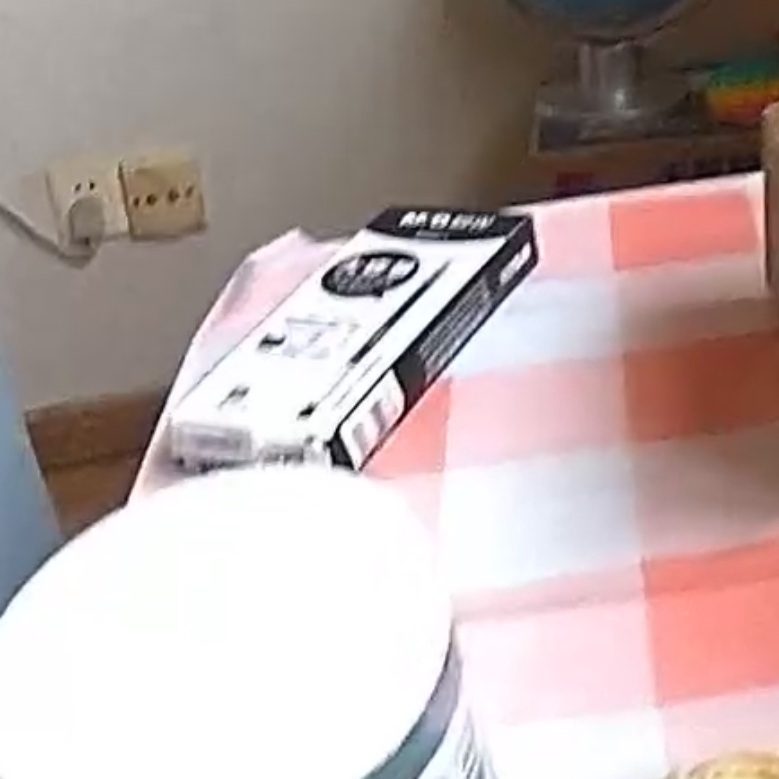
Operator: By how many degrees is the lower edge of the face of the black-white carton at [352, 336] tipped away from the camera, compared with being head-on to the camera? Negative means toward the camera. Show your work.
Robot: Normal (right, down, forward): [-0.17, -0.84, -0.51]
Result: -61
